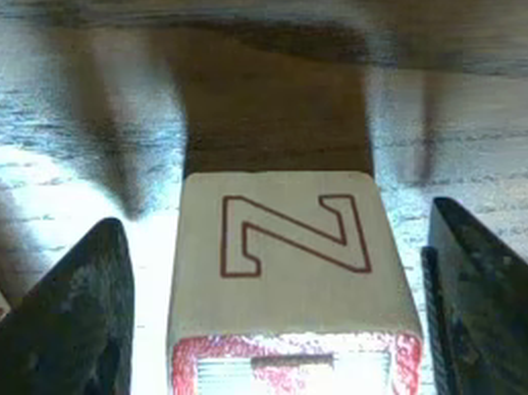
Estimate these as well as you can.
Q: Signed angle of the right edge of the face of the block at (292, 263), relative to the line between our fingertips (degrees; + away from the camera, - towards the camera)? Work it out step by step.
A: Normal (right, down, forward): x=0.01, y=-0.76, z=-0.65
Line between the fingertips: x=1.00, y=0.01, z=0.00
Result: 0
